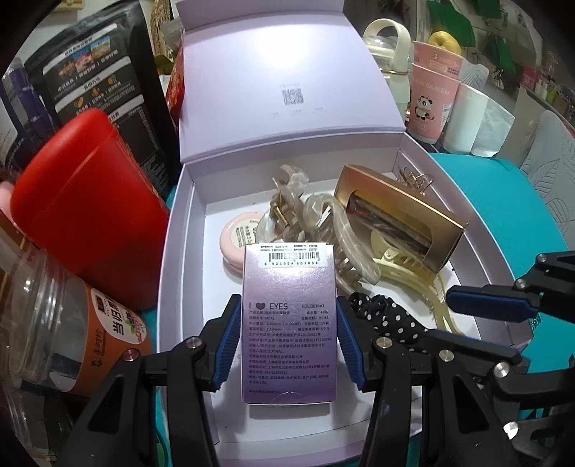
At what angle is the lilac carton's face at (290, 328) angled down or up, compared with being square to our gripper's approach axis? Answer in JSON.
{"direction": "up", "degrees": 43}
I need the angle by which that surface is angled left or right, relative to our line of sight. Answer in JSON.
{"direction": "right", "degrees": 1}
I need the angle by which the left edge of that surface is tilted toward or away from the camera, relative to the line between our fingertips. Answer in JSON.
{"direction": "away", "degrees": 1}
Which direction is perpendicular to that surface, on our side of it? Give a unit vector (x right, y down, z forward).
x=0.00, y=-0.50, z=-0.87
